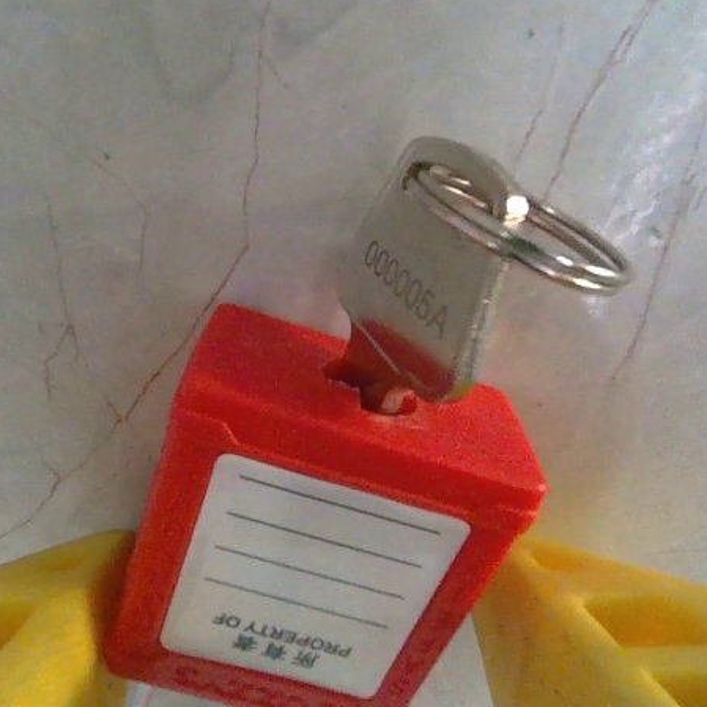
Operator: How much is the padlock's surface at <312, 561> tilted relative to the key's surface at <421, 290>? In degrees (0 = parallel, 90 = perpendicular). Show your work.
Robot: Normal (right, down, forward): x=0.03, y=0.46, z=-0.89
Other normal: x=-0.75, y=-0.04, z=-0.65
Result: 58°.
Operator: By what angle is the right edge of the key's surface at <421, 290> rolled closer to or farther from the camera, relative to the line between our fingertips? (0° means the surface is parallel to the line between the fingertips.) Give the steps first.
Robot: Normal (right, down, forward): x=-0.75, y=-0.04, z=-0.65
Line between the fingertips: x=1.00, y=-0.01, z=0.08
Result: 54° closer.
